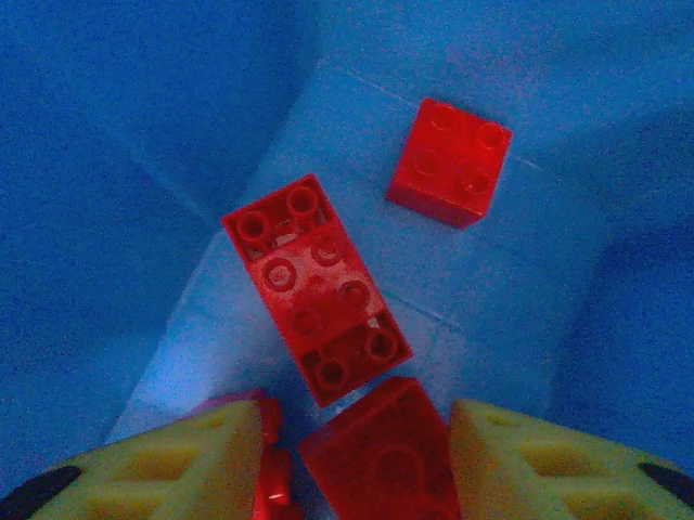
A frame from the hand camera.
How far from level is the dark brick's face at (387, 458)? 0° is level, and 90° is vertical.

5 degrees

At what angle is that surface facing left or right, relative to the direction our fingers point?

4 degrees right

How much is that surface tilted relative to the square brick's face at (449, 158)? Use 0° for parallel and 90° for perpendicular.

11 degrees

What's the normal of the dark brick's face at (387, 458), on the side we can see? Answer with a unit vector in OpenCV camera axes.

x=0.03, y=-0.23, z=-0.97

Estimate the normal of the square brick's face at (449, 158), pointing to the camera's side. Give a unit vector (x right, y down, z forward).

x=-0.02, y=-0.05, z=-1.00

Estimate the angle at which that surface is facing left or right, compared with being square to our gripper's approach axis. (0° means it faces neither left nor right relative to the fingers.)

1 degree left

